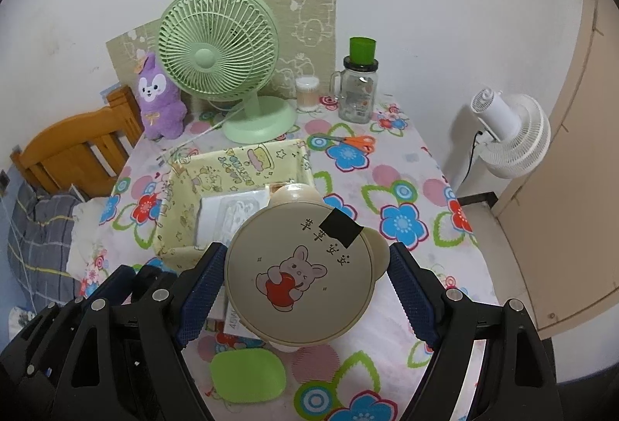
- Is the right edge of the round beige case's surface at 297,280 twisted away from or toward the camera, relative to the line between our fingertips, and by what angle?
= 1 degree toward the camera
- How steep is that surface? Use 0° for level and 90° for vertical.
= 22 degrees
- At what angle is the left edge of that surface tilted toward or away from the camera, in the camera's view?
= 3 degrees away from the camera
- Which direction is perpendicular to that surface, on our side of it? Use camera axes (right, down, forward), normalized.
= [-0.01, -0.21, -0.98]
